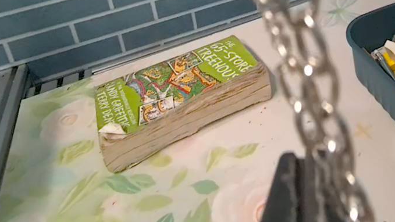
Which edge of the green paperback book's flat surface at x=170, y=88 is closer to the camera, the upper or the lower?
lower
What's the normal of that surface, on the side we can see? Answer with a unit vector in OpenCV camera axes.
(-0.20, -0.77, -0.60)
